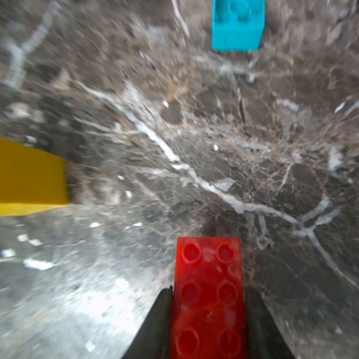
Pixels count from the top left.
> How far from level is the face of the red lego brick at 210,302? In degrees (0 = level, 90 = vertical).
26°
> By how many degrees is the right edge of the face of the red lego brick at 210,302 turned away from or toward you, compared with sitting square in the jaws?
away by 3°
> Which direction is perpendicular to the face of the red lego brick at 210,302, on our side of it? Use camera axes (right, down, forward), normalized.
(-0.06, -0.54, -0.84)
